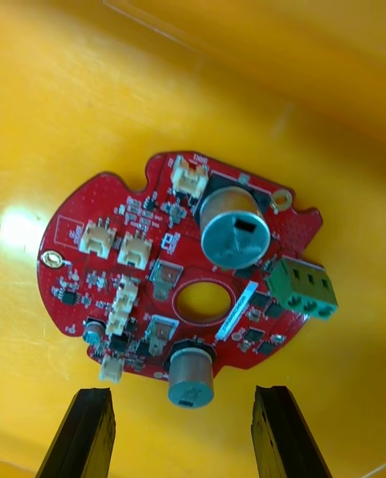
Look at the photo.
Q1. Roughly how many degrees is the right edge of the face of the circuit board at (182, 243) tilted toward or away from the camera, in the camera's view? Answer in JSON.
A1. {"direction": "none", "degrees": 0}

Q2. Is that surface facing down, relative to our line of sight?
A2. yep

